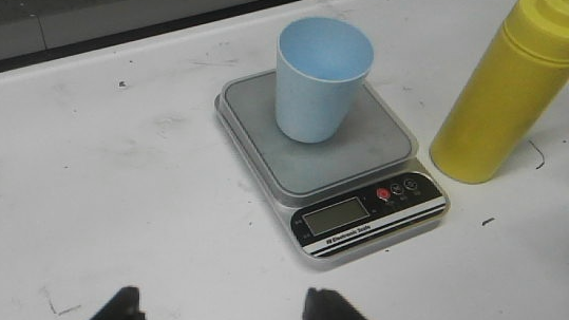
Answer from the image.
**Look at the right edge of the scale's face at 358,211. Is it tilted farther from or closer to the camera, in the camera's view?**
Farther.

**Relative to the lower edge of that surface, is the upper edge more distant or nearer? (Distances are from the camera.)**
More distant.

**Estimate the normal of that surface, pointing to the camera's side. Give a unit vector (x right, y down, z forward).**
[0.22, -0.56, -0.80]

